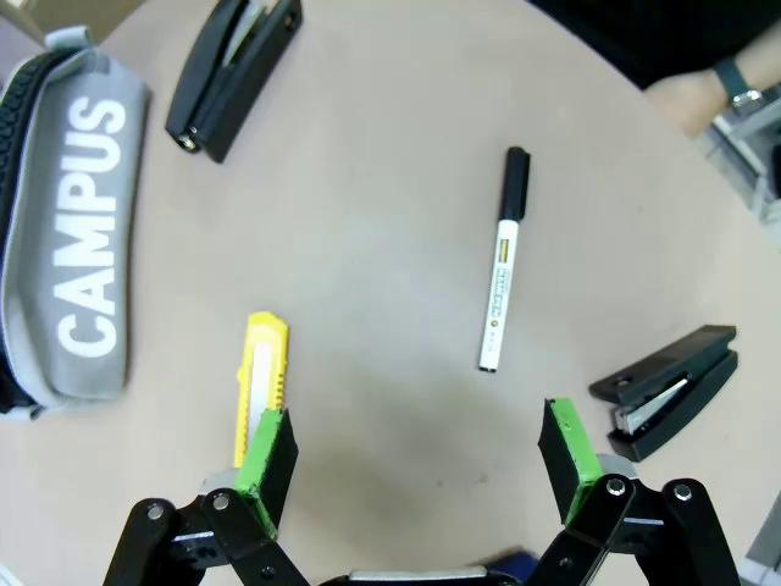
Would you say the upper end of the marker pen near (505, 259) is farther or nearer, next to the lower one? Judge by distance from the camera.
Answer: farther
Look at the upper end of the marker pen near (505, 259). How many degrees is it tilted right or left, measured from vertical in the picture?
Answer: right by 8 deg
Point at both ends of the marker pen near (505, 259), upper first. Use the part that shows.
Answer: (519, 147) and (486, 371)
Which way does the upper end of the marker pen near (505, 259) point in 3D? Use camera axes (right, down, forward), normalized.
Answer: [0.18, -0.98, 0.07]
